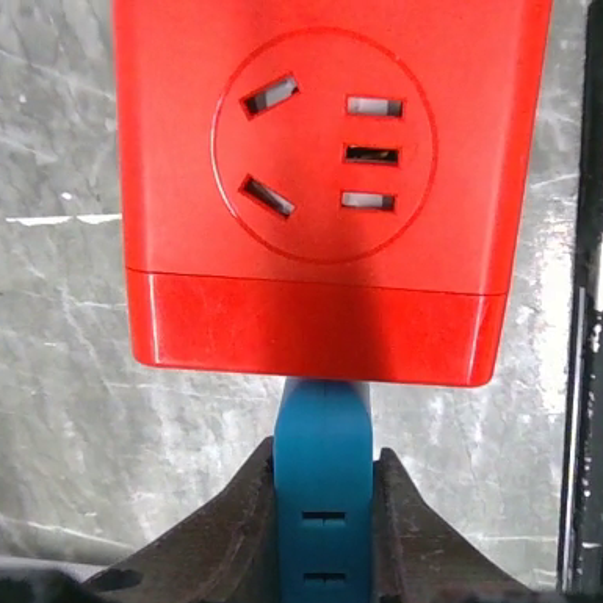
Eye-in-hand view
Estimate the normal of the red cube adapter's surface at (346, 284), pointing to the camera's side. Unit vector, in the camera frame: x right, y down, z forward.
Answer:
x=-0.08, y=0.27, z=-0.96
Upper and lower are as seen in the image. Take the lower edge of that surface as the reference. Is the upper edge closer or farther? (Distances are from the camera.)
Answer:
closer
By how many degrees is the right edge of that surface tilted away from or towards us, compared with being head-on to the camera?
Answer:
towards by 1°
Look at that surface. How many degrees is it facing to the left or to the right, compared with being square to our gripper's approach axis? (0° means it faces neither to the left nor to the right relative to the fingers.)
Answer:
right by 1°
